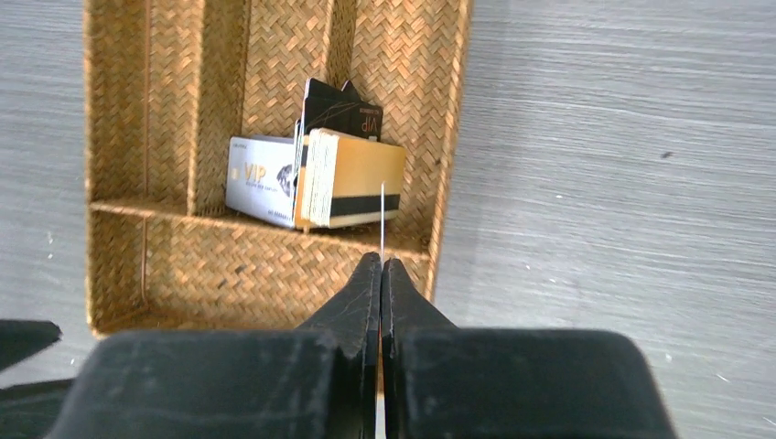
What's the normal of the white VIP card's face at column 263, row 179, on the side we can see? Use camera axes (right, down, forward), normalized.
(-0.52, -0.01, -0.85)

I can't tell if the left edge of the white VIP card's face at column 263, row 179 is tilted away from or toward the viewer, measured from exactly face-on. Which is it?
away

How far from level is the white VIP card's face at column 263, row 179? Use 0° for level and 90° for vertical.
25 deg

